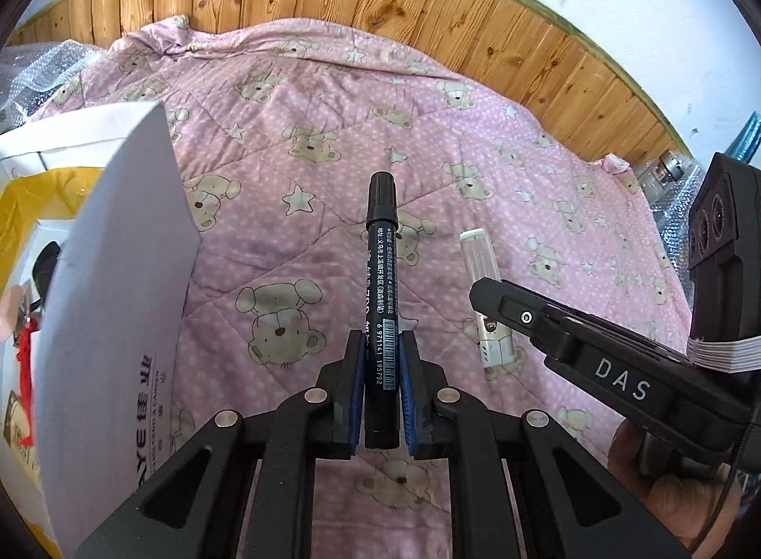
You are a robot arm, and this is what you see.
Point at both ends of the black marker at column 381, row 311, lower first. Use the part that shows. column 381, row 449 and column 381, row 171
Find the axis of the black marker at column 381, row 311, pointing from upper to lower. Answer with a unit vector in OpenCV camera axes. x=0.00, y=0.92, z=-0.39
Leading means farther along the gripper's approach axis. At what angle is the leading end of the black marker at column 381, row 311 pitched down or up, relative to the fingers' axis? 48° up
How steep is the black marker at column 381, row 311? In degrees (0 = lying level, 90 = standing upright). 4°
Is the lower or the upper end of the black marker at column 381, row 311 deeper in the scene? the upper end
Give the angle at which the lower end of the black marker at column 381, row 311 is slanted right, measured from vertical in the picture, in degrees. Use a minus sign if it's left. 0
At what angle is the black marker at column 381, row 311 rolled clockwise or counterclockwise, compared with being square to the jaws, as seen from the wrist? 0°
